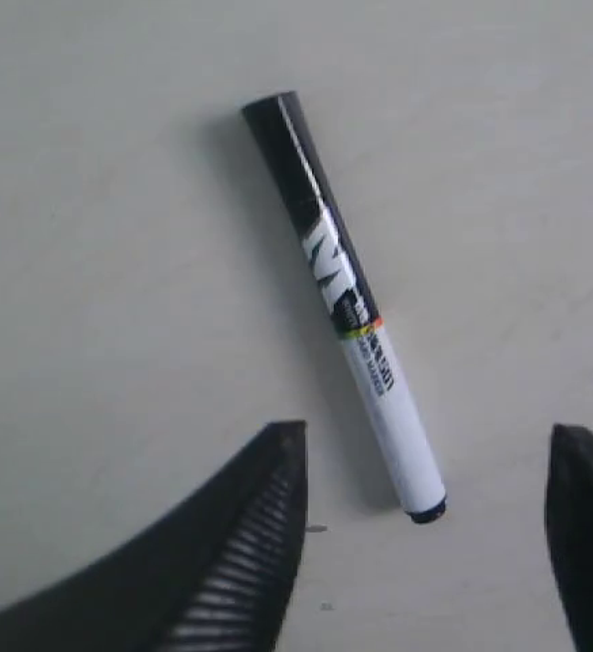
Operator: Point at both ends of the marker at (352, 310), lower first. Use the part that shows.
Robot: (433, 520) and (269, 97)
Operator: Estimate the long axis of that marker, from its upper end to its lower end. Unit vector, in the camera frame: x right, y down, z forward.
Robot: (0.37, 0.91, 0.20)
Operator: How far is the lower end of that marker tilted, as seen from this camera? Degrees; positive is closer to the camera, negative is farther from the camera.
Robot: -13
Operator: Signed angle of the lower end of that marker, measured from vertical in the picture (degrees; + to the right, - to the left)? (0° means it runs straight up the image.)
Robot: 21
